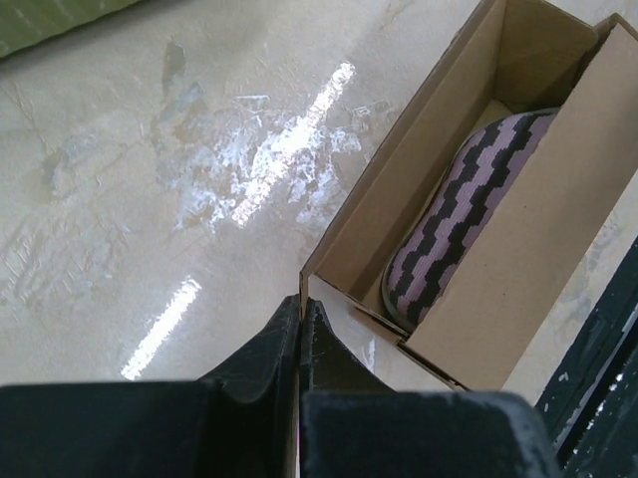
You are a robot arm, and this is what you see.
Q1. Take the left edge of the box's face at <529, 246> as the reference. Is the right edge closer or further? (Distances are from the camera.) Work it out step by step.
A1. Normal (right, down, forward): [0.12, 0.04, -0.99]
Result: further

